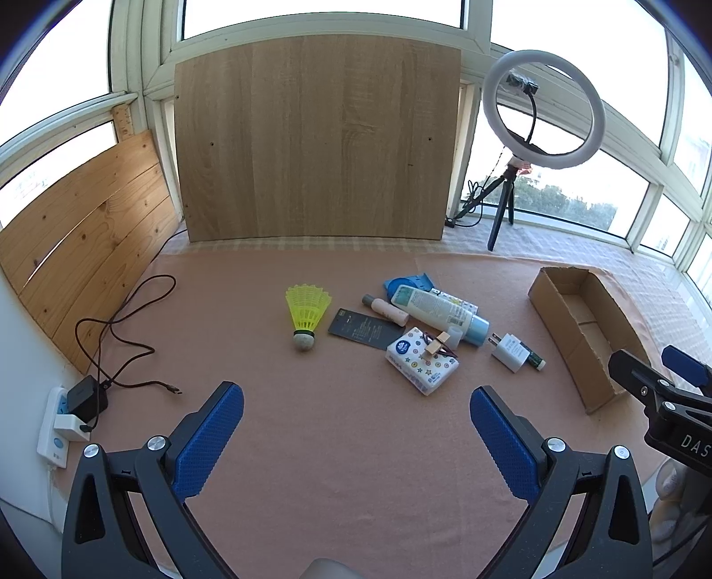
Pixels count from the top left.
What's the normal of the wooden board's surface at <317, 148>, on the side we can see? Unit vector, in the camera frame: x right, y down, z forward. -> x=0.03, y=0.53, z=-0.85
